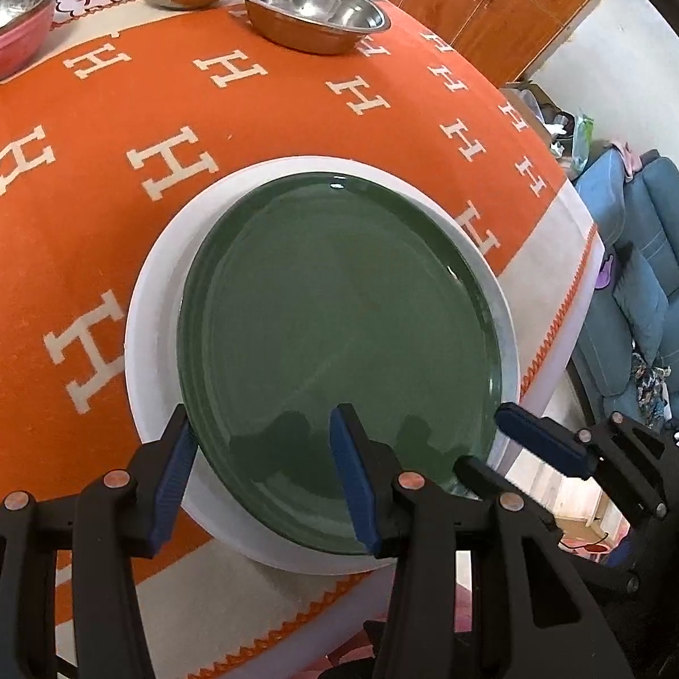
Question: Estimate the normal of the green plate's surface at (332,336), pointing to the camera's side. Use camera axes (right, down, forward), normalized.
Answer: [0.50, -0.17, -0.85]

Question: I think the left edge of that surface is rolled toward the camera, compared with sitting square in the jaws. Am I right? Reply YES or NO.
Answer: YES

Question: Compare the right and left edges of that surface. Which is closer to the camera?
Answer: the left edge

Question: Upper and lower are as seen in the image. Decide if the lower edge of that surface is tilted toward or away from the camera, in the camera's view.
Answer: toward the camera

